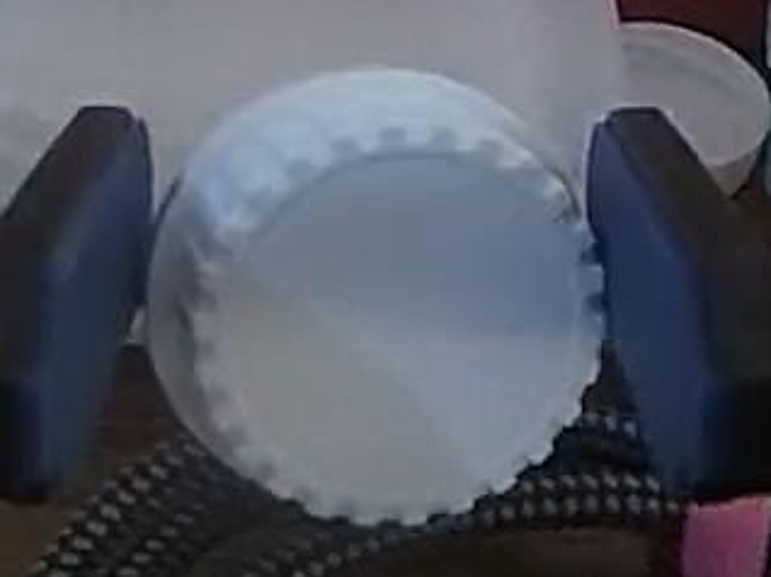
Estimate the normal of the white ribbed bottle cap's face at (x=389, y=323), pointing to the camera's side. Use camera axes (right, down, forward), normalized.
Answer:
(0.07, 0.35, -0.94)
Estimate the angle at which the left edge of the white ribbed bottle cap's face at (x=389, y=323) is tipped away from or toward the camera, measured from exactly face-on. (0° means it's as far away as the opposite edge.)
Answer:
4° toward
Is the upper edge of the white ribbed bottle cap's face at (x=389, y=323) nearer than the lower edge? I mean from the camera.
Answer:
yep
